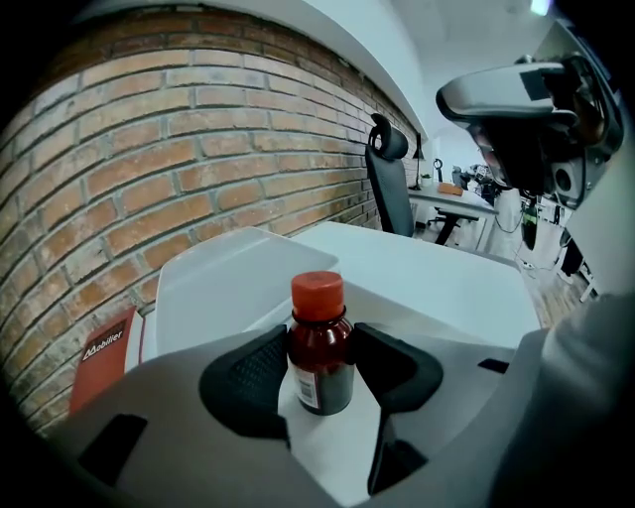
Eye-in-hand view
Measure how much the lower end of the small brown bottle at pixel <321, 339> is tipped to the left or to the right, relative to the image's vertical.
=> 2° to the right.
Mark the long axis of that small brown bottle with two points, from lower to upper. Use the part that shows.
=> <324, 415> and <318, 271>
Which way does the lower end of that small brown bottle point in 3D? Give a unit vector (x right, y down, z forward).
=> (0.04, 1.00, 0.01)
